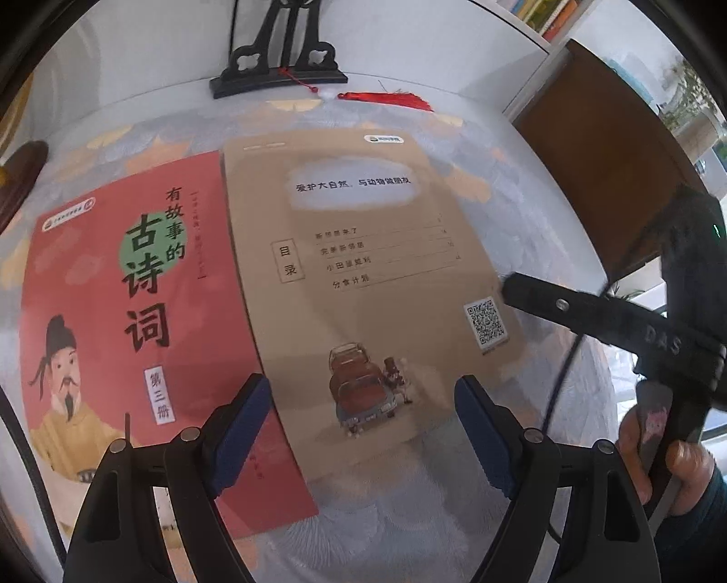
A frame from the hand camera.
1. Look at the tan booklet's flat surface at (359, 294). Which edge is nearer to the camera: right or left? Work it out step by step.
Normal (right, down, forward): (0.27, -0.40, -0.87)
Result: Left.
